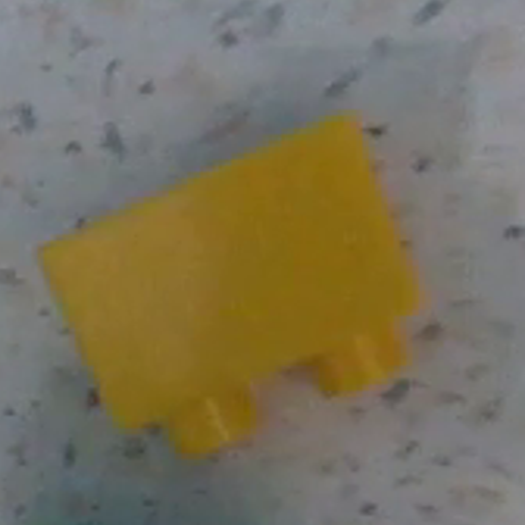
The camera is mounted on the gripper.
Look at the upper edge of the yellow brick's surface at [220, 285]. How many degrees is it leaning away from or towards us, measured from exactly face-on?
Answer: towards us by 5 degrees
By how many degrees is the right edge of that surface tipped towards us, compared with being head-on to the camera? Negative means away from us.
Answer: 5
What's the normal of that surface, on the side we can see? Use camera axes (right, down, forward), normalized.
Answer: (-0.05, 0.06, -1.00)
